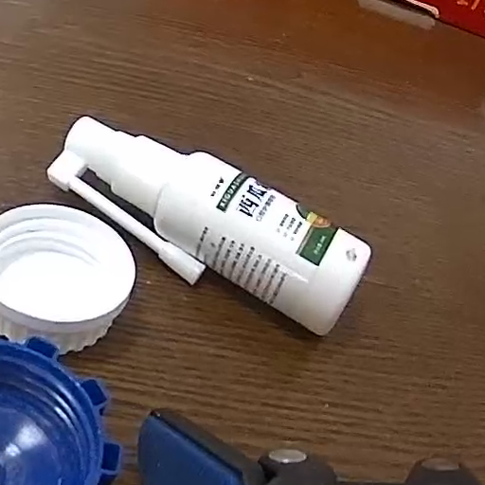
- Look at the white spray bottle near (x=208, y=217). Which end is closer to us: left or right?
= right
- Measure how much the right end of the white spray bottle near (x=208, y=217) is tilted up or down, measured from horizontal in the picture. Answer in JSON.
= {"direction": "down", "degrees": 27}
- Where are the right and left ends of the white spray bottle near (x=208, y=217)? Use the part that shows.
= (x=353, y=294) and (x=60, y=145)
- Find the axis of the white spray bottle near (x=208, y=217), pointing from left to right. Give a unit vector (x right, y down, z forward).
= x=0.87, y=0.44, z=-0.23
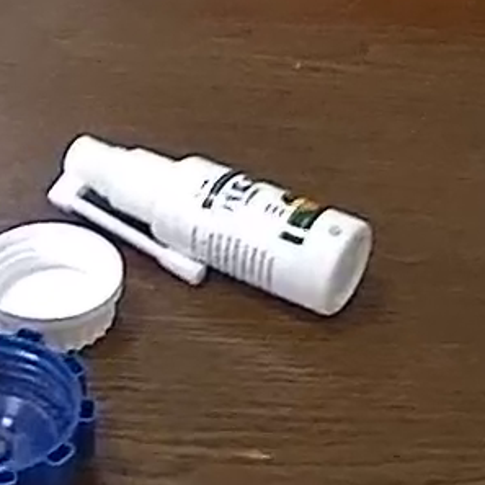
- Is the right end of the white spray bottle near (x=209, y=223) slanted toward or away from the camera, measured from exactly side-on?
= toward
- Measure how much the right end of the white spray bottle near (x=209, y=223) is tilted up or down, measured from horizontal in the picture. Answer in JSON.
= {"direction": "down", "degrees": 19}
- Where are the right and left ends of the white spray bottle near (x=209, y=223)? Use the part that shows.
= (x=363, y=274) and (x=56, y=170)
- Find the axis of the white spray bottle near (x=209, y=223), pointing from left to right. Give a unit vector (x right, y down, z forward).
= x=0.84, y=0.29, z=-0.46
